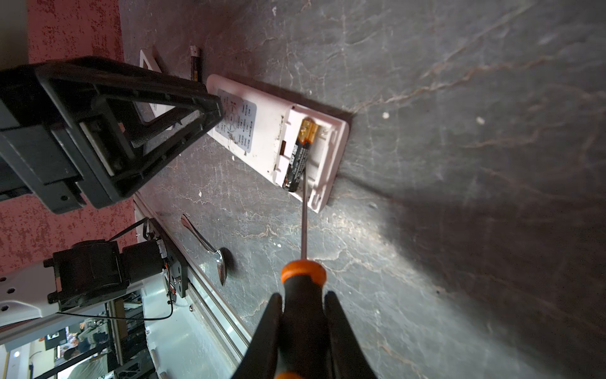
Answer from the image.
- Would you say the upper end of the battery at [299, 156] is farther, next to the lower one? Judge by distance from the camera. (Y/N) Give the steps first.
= Ends: upper [311, 119]; lower [288, 191]
Axis, lower to upper (right, down, forward): [0.32, -0.84, -0.45]
Result: N
